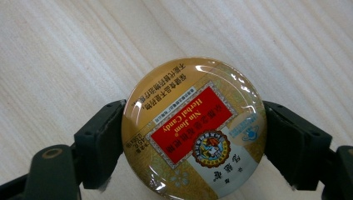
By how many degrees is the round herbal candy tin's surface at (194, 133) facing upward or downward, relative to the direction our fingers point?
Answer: 18 deg up
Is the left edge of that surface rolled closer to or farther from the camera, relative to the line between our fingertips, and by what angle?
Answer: 0 deg
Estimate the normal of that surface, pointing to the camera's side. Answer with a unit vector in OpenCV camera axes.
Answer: [0.01, -0.01, -1.00]
